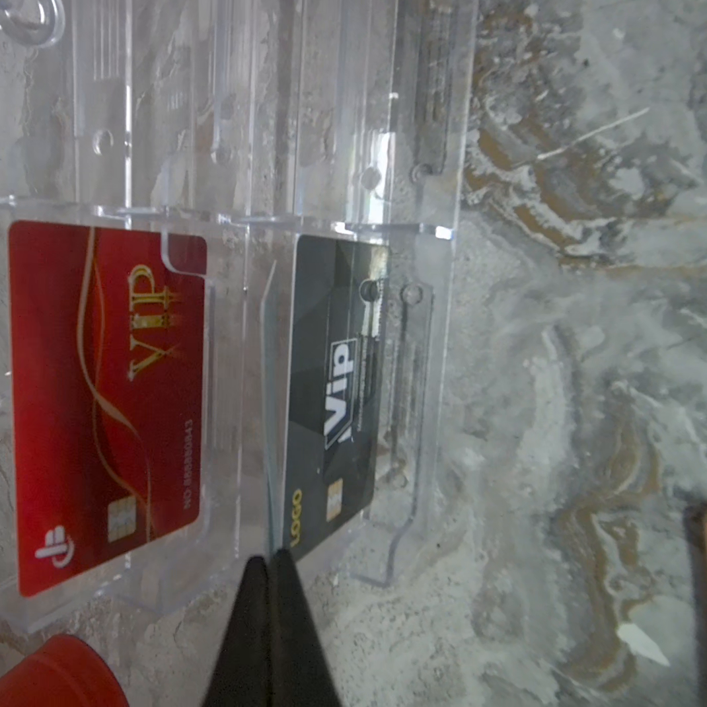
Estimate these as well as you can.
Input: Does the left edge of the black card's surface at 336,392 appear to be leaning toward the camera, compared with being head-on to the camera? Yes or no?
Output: yes
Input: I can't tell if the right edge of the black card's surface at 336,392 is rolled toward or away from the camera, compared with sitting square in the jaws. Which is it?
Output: away
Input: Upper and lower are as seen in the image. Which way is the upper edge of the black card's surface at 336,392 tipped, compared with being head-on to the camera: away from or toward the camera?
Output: toward
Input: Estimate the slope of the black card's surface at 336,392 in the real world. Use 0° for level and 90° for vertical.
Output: 82°
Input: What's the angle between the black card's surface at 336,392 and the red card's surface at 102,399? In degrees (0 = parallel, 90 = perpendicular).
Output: 4°
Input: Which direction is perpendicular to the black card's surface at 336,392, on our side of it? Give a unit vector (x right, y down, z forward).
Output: (0.89, 0.14, -0.44)
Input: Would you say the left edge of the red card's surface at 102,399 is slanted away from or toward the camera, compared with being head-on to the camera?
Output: toward
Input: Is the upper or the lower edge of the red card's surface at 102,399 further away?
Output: lower
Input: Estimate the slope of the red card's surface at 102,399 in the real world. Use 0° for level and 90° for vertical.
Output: 78°
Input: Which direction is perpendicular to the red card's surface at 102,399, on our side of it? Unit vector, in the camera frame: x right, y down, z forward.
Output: (0.86, 0.14, -0.50)
